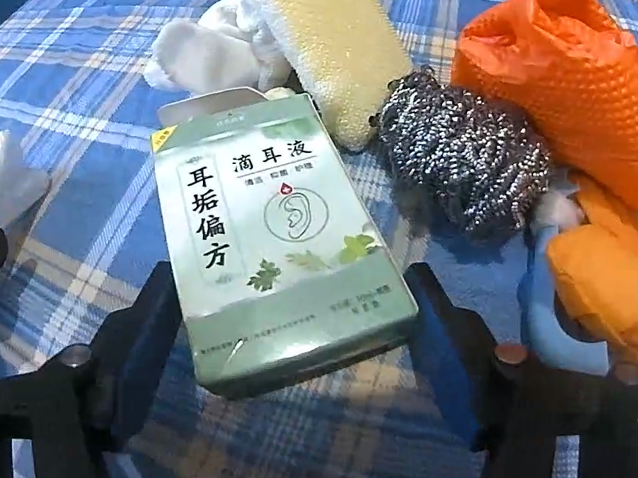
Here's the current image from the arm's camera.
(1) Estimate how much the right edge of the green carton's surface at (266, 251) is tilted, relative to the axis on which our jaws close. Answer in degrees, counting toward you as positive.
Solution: 3
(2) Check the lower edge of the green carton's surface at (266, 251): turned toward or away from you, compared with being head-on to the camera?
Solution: toward me
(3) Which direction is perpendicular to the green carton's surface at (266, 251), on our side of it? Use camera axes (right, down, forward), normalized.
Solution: x=0.00, y=-0.48, z=-0.88
